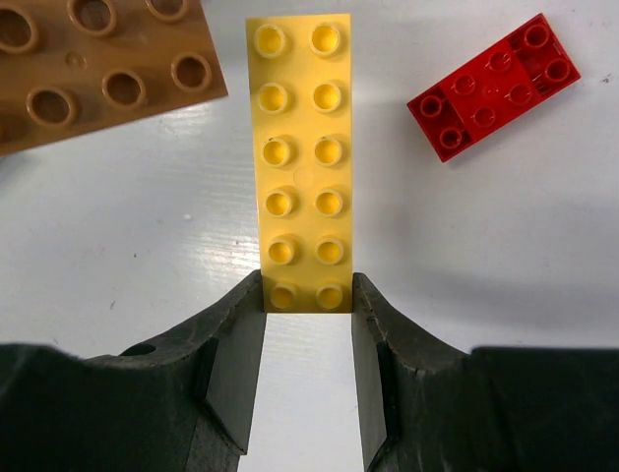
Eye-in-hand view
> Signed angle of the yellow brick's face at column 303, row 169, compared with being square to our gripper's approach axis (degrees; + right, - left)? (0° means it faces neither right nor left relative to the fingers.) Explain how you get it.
Normal (right, down, forward): x=-0.08, y=0.27, z=-0.96
Fingers: x=0.03, y=-0.77, z=0.64
Result: -2
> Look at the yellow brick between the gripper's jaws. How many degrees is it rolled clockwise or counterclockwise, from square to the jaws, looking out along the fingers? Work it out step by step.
Ends: upper column 295, row 15; lower column 309, row 314
Axis, lower to upper (right, down, forward): x=-0.04, y=-0.96, z=-0.27
Fingers: x=0.03, y=-0.77, z=0.64
Result: Counterclockwise by 2 degrees
